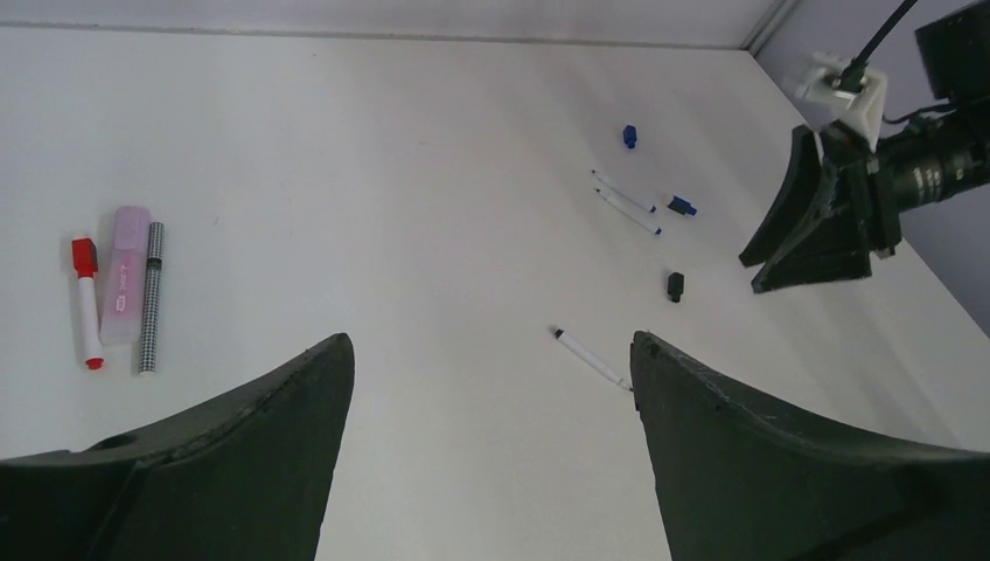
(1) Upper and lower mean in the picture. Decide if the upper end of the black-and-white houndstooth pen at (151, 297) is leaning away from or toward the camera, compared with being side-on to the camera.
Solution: Away.
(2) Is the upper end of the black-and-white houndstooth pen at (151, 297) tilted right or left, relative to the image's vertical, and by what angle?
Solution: Right by 4 degrees.
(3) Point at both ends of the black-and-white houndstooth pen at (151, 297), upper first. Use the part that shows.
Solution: (157, 222) and (146, 374)
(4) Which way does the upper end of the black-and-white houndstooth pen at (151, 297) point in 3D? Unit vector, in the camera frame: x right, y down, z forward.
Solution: (-0.24, -0.87, 0.44)
